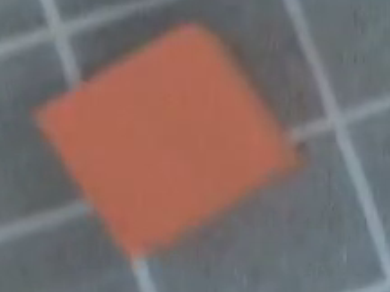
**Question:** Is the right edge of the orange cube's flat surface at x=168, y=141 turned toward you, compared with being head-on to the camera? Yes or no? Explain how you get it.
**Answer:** Normal (right, down, forward): (-0.18, -0.05, -0.98)
Result: Yes

